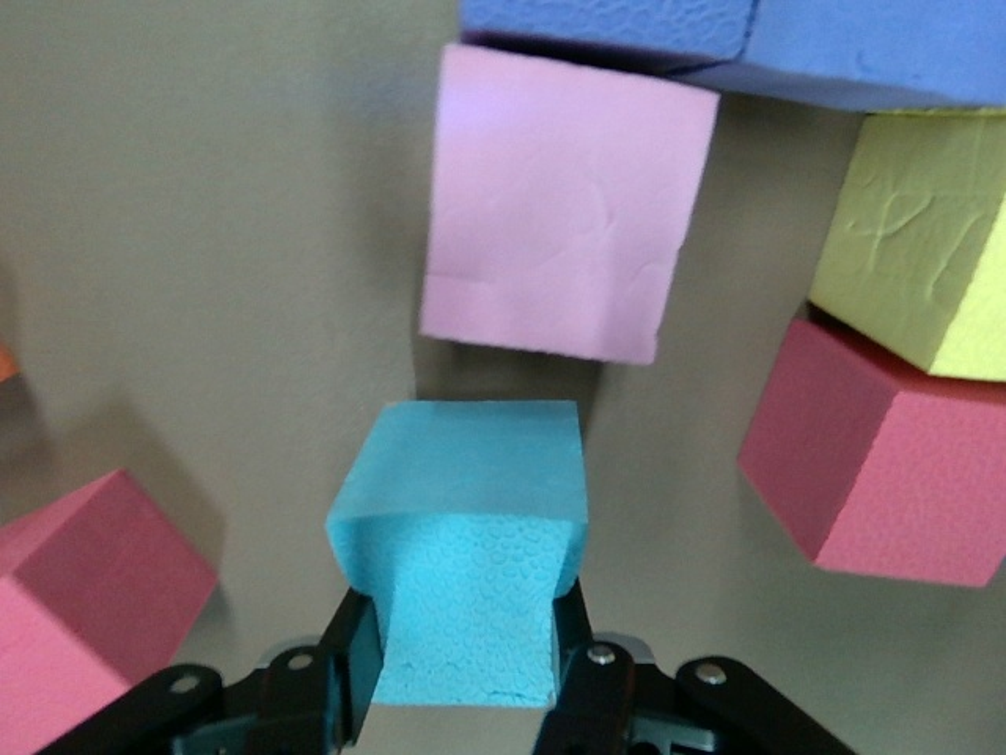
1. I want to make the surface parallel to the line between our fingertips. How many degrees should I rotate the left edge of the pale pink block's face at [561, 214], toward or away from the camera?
turn it away from the camera by 4°
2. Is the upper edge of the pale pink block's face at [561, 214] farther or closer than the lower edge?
closer
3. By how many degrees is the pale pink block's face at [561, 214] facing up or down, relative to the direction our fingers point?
down by 17°
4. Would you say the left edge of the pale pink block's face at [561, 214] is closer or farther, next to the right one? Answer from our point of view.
closer
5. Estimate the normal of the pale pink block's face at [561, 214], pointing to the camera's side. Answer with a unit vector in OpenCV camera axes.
(0.07, 0.40, -0.92)
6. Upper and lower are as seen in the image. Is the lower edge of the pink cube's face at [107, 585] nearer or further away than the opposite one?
nearer
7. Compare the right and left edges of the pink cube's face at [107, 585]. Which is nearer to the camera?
left
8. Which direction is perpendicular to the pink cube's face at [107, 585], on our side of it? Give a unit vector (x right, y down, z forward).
(0.91, -0.39, -0.16)
